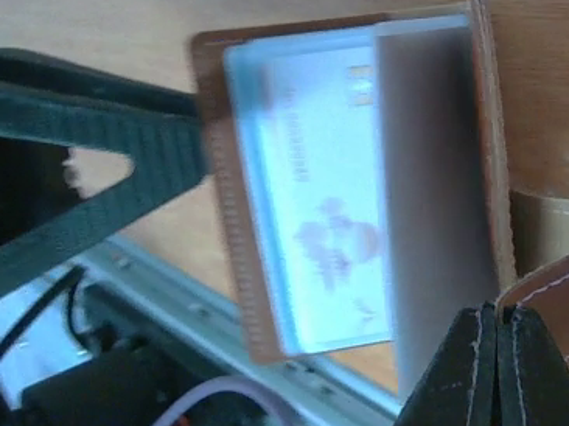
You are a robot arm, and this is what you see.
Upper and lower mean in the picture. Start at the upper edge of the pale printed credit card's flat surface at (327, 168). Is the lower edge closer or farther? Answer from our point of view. farther
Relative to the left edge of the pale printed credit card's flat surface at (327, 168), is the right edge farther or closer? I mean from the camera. closer
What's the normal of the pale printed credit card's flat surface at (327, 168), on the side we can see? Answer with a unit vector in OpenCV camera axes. x=-0.34, y=0.31, z=-0.89
